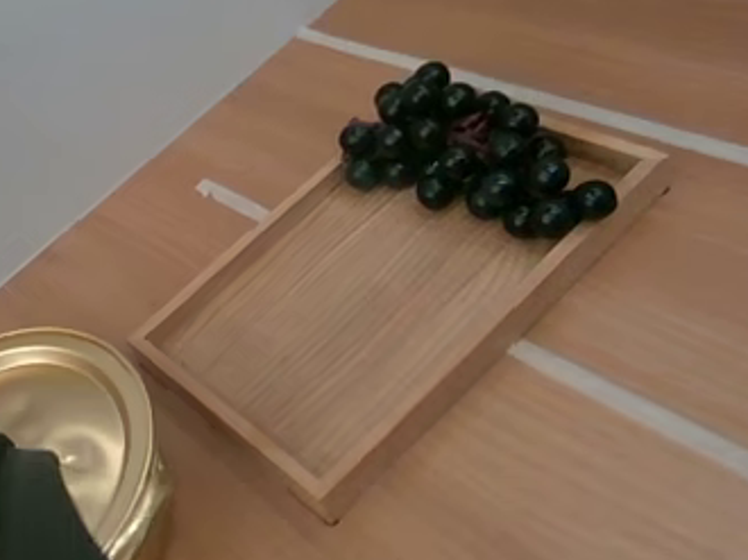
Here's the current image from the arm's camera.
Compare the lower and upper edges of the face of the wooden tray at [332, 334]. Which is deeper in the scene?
the upper edge
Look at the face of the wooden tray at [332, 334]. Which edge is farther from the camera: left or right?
the left edge
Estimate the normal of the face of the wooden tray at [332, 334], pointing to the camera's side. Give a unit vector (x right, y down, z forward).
[-0.18, -0.64, -0.75]
